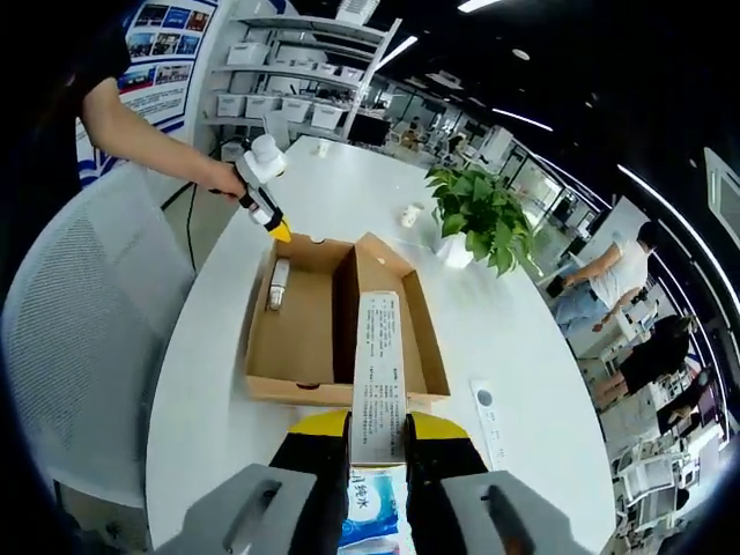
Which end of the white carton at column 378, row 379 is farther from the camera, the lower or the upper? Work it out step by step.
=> Ends: upper column 379, row 291; lower column 377, row 466
Axis, lower to upper (right, down, forward): [0.04, -0.62, 0.78]
Result: upper
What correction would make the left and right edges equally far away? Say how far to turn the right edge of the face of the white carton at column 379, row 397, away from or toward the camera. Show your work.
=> Normal (right, down, forward): [0.03, -0.78, -0.62]
Result: turn it toward the camera by 3°
